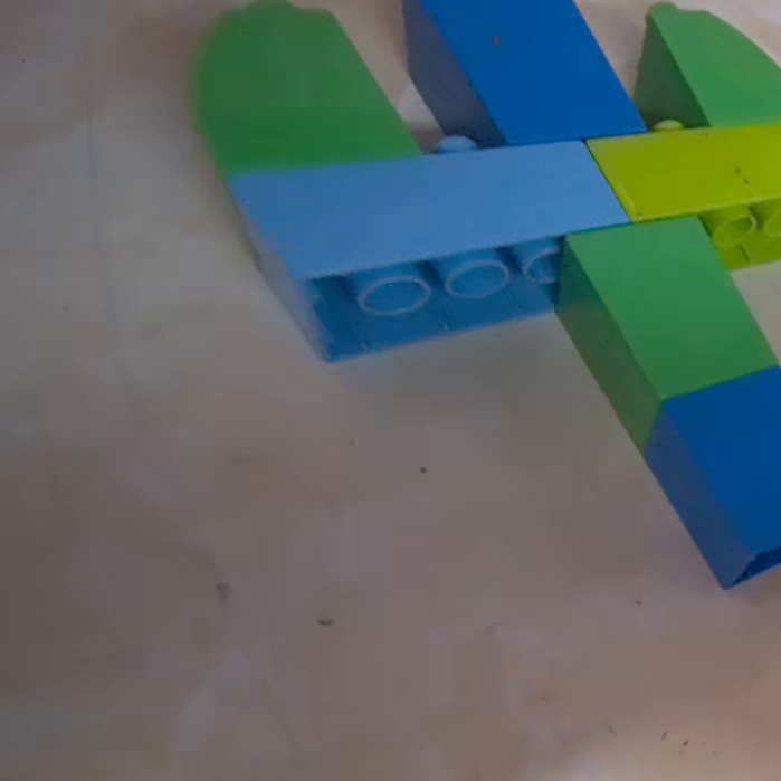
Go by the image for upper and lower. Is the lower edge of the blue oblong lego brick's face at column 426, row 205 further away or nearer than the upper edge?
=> nearer
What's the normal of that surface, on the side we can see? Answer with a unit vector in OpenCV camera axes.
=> [-0.05, -0.41, -0.91]
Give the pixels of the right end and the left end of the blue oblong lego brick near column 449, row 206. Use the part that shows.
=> column 613, row 180 and column 253, row 236
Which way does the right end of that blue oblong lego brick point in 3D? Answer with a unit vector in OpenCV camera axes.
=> [0.91, -0.40, 0.13]
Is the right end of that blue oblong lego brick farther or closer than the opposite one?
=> farther
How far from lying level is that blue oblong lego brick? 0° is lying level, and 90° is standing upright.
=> 0°
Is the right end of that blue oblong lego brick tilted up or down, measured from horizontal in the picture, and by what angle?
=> 9° up
